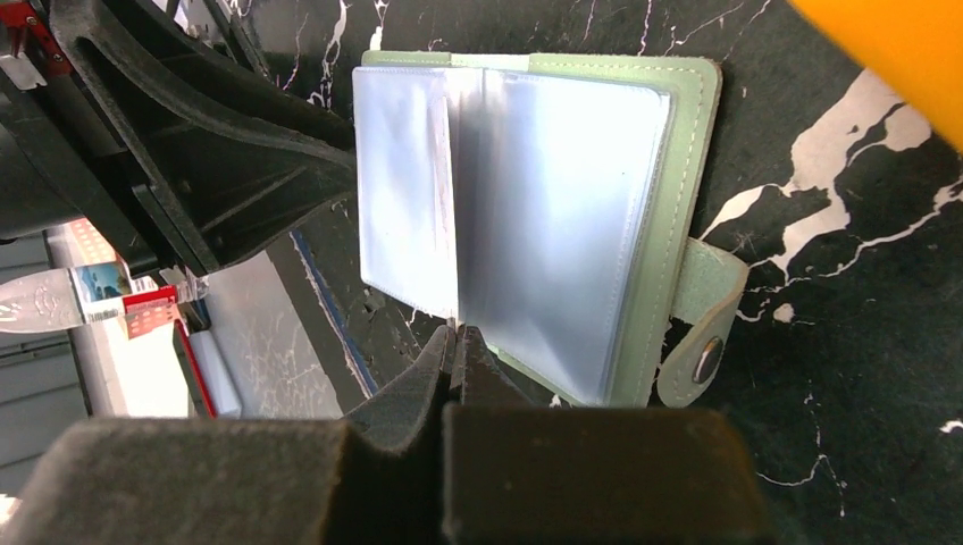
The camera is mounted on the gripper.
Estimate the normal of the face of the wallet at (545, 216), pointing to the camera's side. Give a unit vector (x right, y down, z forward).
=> x=-0.71, y=0.18, z=-0.68
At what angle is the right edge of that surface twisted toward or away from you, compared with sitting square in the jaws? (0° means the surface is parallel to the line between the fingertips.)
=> 46° toward.
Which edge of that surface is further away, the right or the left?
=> Left.
